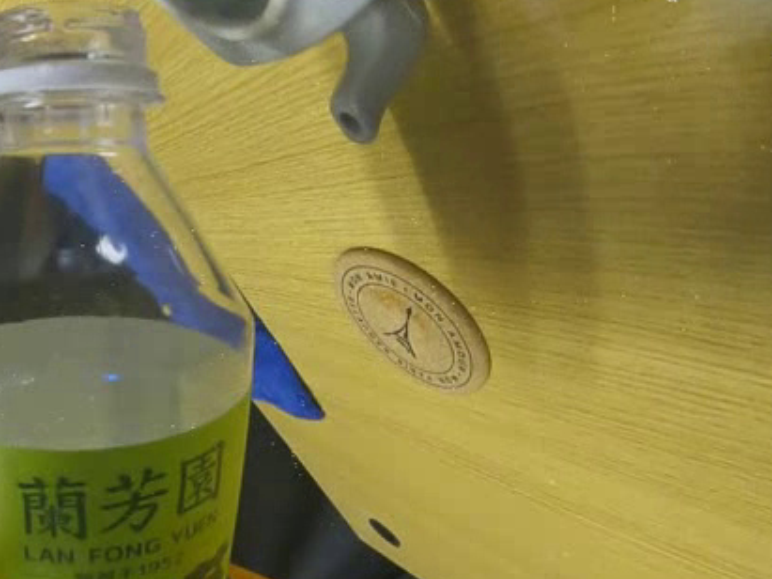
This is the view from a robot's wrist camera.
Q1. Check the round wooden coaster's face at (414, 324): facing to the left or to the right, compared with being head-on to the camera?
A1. left

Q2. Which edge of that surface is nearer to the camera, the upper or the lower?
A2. upper

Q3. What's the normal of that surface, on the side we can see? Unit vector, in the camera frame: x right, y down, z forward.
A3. (-0.60, 0.64, -0.48)

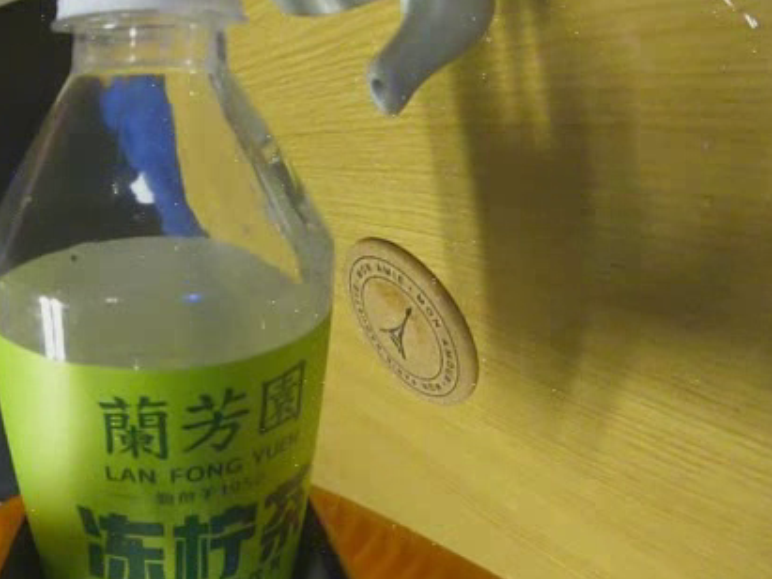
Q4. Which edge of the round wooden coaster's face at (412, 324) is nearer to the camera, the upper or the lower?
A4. upper

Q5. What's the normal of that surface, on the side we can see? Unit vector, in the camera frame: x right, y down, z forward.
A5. (-0.75, 0.48, -0.46)

